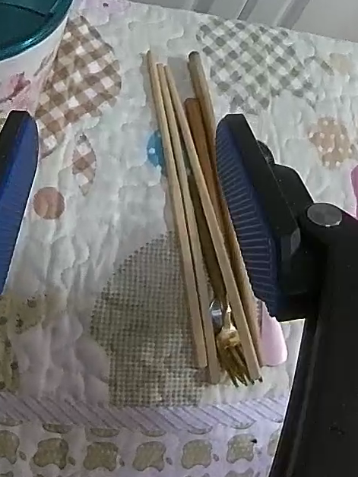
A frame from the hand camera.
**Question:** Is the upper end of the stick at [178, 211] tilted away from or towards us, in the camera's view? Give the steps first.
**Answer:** Ends: upper [149, 51]; lower [204, 368]
Axis, lower to upper (right, down, forward): [-0.16, -0.95, 0.27]
Result: Away

